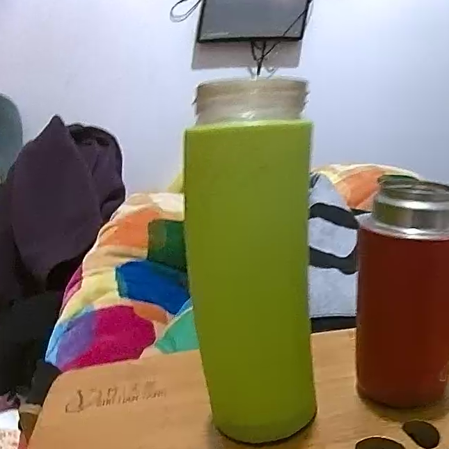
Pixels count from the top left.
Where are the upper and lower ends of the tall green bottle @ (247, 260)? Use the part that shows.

(253, 78) and (270, 441)

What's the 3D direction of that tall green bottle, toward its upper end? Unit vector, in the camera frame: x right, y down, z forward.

(-0.07, -0.97, -0.23)

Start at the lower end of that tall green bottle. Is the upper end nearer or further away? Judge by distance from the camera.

Nearer

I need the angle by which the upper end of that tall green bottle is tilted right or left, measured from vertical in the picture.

Left by 3 deg

